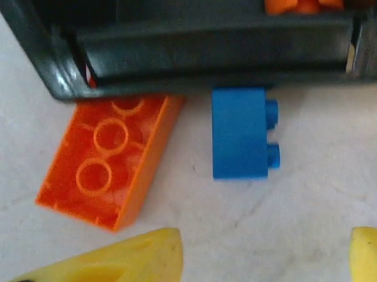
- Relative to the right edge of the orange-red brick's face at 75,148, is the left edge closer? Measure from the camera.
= Nope
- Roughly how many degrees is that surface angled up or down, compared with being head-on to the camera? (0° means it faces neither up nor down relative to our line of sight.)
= Up by 4 deg
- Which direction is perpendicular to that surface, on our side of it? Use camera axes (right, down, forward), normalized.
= [-0.09, -0.07, -0.99]
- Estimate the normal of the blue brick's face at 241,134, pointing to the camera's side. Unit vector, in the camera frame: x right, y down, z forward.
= [-0.21, -0.07, -0.97]
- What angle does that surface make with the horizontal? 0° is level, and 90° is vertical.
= 1 deg
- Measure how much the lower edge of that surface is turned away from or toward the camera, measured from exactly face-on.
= Toward by 5 deg
